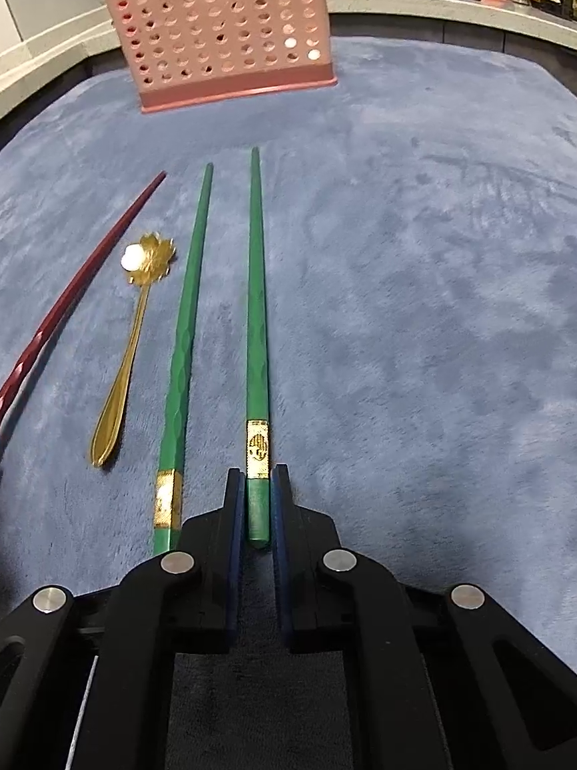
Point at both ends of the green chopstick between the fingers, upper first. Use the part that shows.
(255,147) and (259,547)

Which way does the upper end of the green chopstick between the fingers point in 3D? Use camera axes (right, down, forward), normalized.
(-0.05, -0.84, 0.54)

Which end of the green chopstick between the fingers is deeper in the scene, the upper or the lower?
The upper end.

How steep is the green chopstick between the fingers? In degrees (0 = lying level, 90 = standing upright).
3 deg.

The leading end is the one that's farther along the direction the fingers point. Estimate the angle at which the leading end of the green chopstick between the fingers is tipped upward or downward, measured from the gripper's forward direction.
42 deg upward.

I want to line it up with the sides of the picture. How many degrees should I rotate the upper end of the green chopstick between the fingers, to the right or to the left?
Turn it 1 deg to the right.

